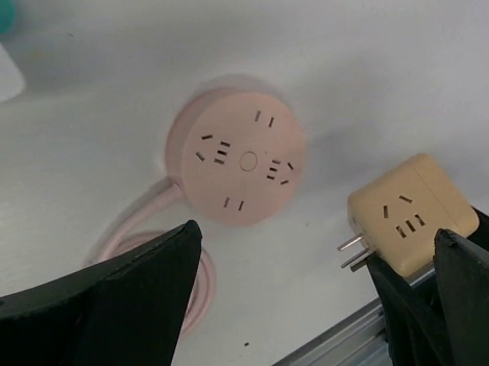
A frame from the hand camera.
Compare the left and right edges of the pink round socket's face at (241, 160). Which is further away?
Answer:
the right edge
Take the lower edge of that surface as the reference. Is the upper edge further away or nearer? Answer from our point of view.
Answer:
nearer
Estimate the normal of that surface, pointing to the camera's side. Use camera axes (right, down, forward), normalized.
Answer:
x=0.47, y=0.26, z=-0.84
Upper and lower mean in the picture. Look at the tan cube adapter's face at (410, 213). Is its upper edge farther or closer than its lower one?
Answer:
farther
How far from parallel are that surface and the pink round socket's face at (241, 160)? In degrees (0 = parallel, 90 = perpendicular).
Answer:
56°
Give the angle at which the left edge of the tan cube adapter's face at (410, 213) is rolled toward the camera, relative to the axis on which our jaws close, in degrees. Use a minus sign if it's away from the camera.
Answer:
-1
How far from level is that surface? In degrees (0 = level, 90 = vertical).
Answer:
56°
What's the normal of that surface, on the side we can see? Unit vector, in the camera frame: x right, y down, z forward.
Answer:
x=-0.22, y=-0.37, z=-0.90
